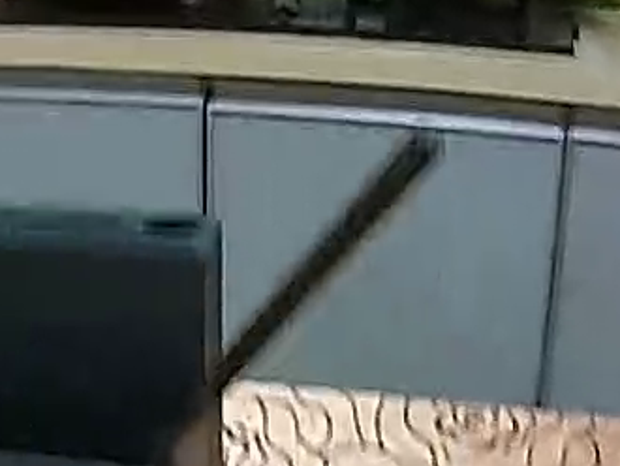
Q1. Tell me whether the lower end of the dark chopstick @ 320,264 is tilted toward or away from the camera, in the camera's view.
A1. Away.

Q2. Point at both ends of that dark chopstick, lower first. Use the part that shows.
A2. 206,392 and 434,136

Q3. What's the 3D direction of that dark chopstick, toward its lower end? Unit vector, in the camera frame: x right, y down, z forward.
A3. [-0.54, 0.63, 0.56]

